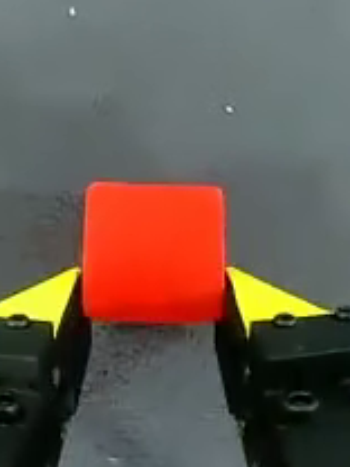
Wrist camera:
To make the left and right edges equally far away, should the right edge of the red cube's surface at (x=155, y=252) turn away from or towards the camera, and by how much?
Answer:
Turn it towards the camera by 3 deg.
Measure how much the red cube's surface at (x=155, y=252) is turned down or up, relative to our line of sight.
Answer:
Up by 7 deg.
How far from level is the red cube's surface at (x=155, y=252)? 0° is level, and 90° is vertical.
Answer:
1 deg.
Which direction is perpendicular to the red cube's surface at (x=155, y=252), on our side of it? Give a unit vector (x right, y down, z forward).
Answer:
(0.08, -0.16, -0.98)
